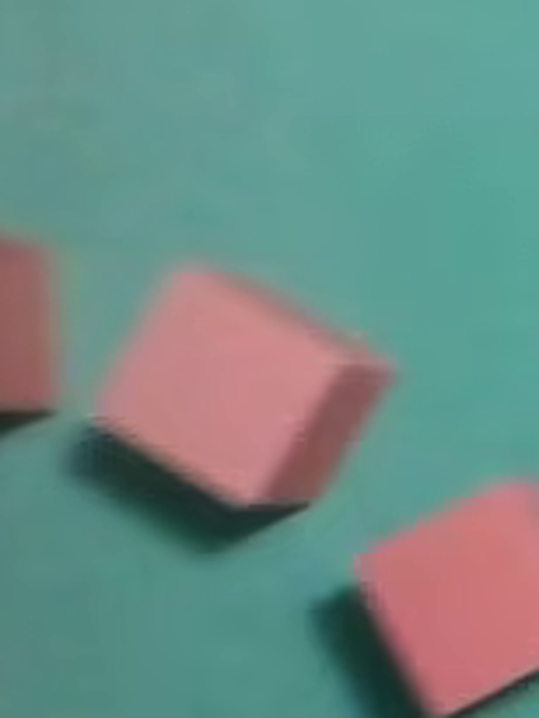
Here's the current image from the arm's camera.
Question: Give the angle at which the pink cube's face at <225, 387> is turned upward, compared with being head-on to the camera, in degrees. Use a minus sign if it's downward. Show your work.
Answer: Normal (right, down, forward): (-0.33, -0.07, -0.94)
Result: 3

